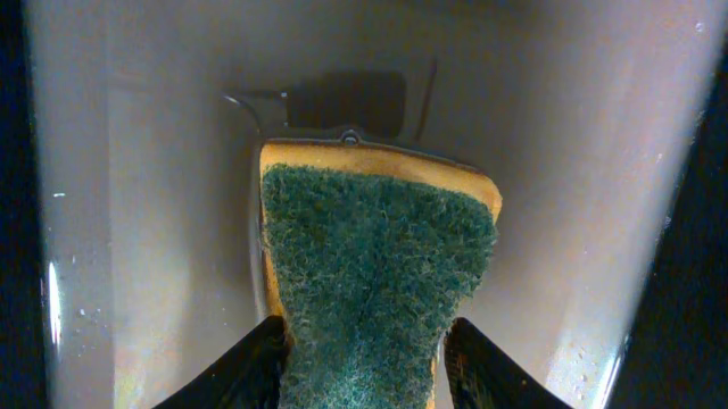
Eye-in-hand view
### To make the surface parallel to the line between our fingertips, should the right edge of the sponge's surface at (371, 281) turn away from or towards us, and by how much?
turn it towards us by 2 deg

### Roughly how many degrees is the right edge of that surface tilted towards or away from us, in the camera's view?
away by 3 deg

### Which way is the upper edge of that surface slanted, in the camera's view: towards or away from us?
towards

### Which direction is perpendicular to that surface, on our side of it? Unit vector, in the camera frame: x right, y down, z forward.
(0.02, 0.12, -0.99)

